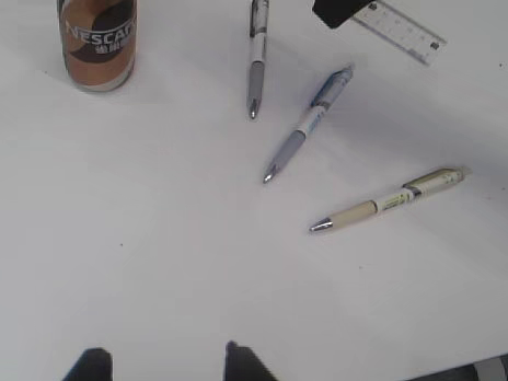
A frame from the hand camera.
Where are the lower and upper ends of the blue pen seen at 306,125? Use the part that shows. 264,183 and 351,63
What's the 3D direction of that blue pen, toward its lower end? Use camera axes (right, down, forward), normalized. (-0.49, 0.69, -0.52)
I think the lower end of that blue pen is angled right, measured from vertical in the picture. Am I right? No.
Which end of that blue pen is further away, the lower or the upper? The upper end.
